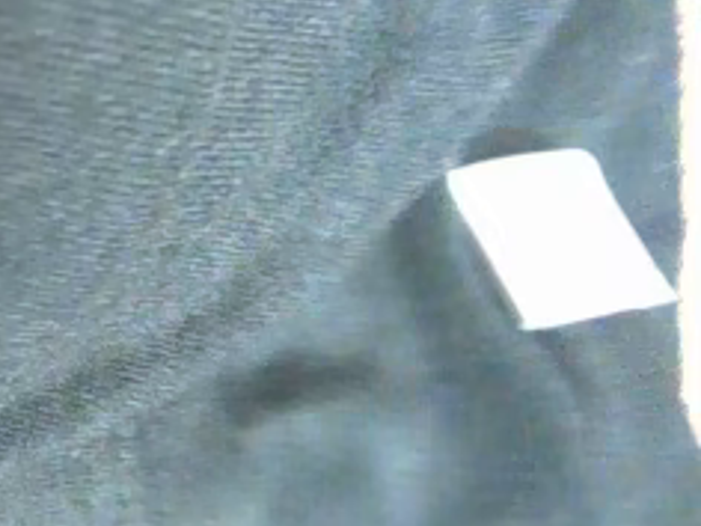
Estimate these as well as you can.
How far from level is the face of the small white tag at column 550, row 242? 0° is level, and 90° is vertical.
1°
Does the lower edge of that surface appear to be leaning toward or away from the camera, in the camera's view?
away from the camera
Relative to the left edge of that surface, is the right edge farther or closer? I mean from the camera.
farther
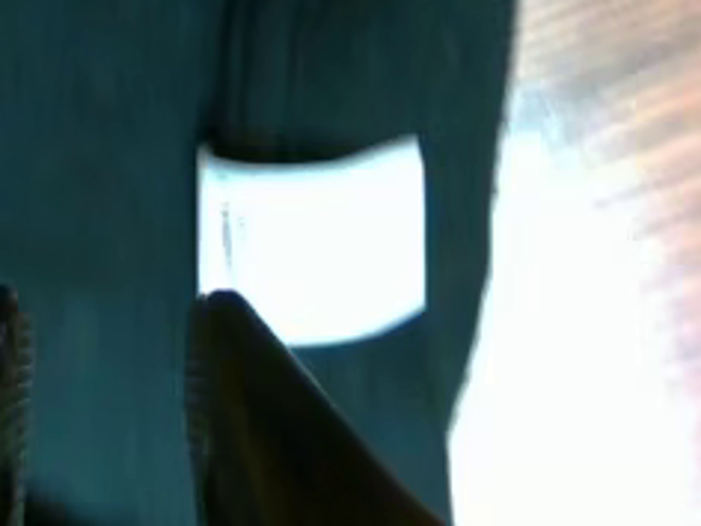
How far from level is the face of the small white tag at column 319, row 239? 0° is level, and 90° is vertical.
4°
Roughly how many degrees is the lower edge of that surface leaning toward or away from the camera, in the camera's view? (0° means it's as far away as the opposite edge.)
33° away from the camera
